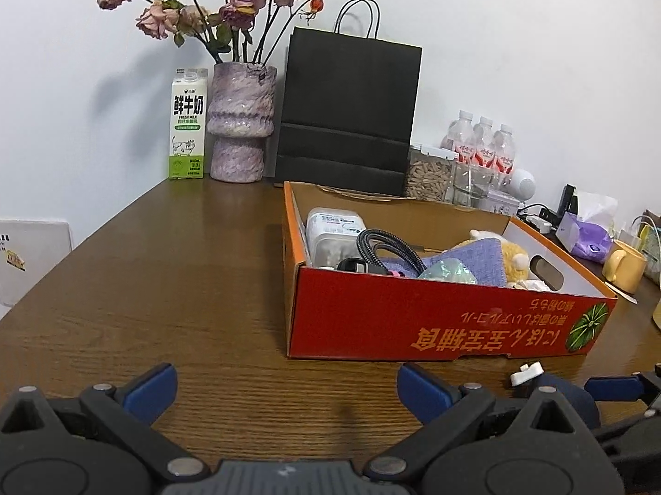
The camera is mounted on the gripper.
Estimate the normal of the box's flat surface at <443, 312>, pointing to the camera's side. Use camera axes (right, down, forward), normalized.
x=0.13, y=0.45, z=-0.88
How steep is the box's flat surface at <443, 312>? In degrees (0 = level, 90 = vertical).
87 degrees
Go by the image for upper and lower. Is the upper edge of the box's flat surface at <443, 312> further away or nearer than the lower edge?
Nearer
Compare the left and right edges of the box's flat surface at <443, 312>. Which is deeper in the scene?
The right edge
